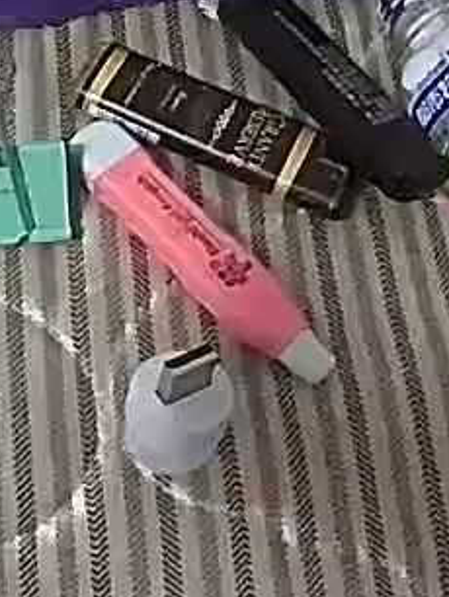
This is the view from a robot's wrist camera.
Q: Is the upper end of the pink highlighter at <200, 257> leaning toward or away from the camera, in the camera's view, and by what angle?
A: Away by 11°
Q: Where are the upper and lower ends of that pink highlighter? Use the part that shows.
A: <79, 132> and <323, 380>
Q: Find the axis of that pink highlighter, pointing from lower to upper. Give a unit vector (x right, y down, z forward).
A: (-0.69, -0.71, 0.15)
